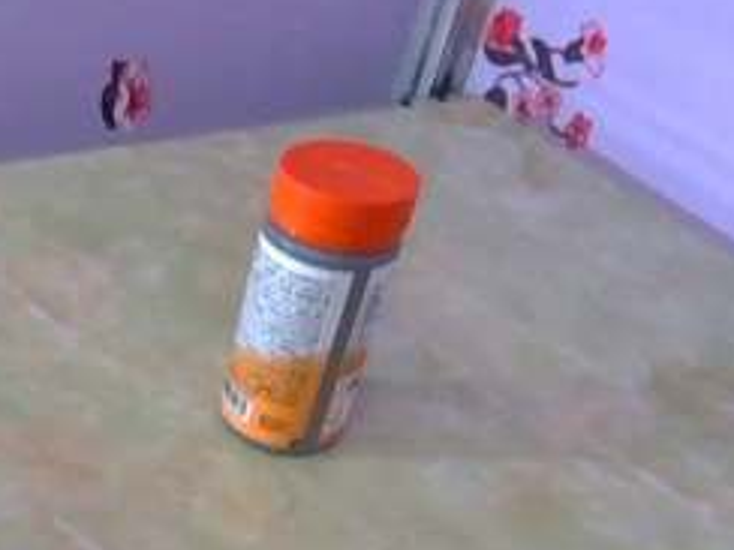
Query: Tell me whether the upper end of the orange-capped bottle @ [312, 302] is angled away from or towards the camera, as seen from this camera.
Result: towards
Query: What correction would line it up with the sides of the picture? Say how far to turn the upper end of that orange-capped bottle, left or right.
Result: turn it left by 14 deg
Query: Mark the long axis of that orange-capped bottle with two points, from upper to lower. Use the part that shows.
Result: [353, 142] and [274, 450]
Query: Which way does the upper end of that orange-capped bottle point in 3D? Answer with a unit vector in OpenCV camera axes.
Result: (0.22, -0.88, -0.43)
